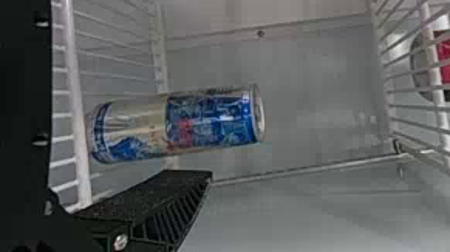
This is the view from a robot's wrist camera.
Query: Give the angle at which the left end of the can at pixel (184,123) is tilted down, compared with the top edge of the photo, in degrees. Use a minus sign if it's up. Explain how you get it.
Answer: Ends: left (87,135); right (264,114)
Result: 7
